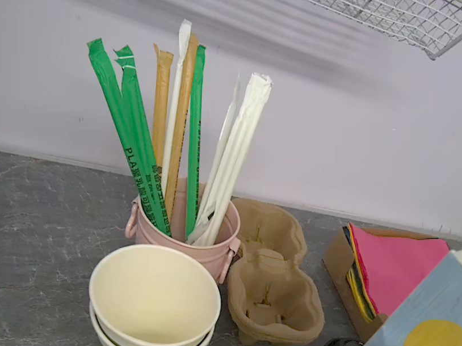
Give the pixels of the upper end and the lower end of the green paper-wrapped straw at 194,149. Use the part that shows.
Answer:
198,44 and 191,237
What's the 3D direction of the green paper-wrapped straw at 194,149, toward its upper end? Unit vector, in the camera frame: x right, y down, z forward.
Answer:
x=0.09, y=-1.00, z=0.01
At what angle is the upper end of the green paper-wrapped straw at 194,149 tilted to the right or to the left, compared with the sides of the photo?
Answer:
2° right
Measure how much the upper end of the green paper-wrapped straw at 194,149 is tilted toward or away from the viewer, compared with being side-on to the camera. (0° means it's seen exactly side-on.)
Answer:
3° away
